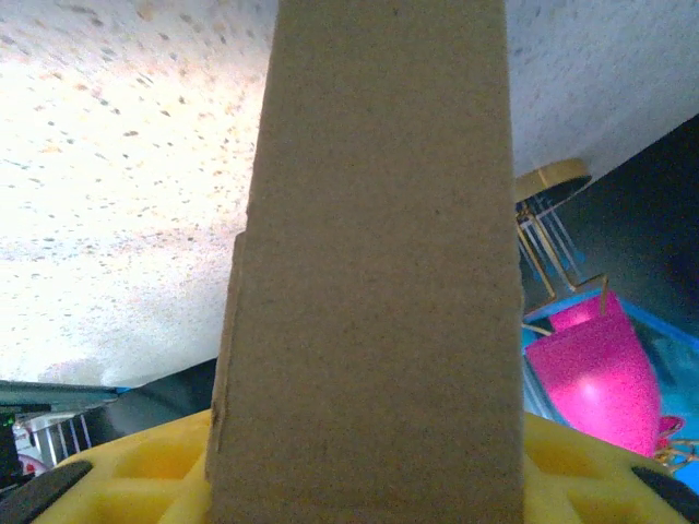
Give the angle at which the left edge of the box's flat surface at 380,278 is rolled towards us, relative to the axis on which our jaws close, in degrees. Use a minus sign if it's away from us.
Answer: 0
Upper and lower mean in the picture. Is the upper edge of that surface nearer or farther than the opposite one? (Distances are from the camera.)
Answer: Farther
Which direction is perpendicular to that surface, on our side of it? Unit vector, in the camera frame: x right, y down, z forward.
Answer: [-0.02, -0.19, -0.98]
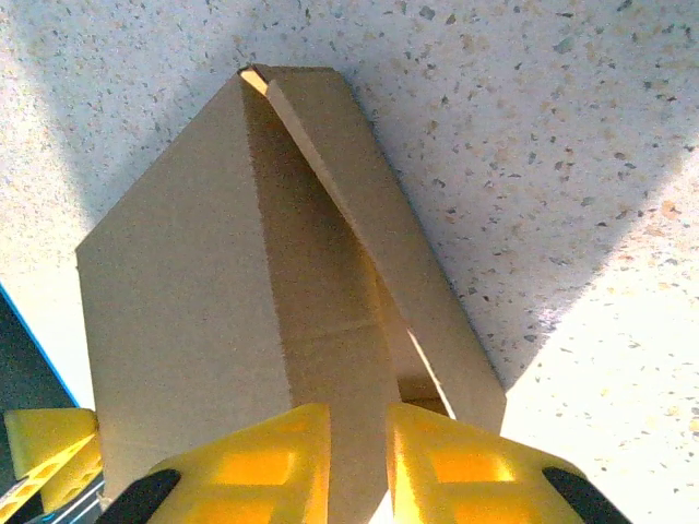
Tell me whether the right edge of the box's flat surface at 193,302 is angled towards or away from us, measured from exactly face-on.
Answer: Towards
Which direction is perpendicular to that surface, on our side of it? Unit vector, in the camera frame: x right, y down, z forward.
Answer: [-0.67, 0.07, -0.74]
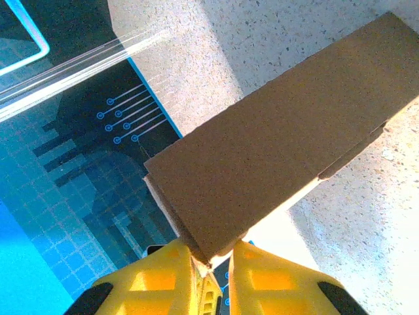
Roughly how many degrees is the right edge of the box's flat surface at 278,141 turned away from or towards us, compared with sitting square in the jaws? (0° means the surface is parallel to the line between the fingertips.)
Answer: 2° away
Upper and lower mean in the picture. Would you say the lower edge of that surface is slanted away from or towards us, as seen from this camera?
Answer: Towards
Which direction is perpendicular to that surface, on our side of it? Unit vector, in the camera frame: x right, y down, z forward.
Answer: [0.01, -0.37, -0.93]
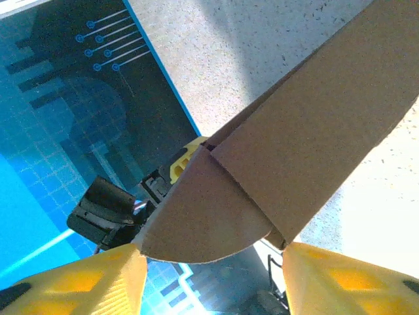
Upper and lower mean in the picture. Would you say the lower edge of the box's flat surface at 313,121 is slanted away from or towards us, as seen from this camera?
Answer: Towards
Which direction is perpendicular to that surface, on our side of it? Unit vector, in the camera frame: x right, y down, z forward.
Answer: [0.23, -0.10, -0.97]
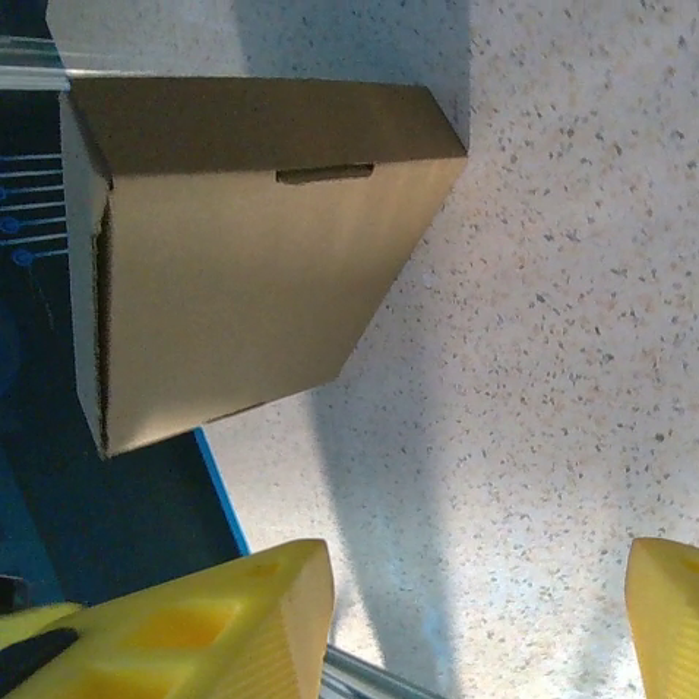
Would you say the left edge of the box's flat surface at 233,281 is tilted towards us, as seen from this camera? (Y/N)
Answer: Y
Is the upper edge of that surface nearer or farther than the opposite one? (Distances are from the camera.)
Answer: Nearer
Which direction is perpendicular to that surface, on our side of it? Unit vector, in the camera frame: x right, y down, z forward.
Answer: [0.48, 0.80, -0.36]
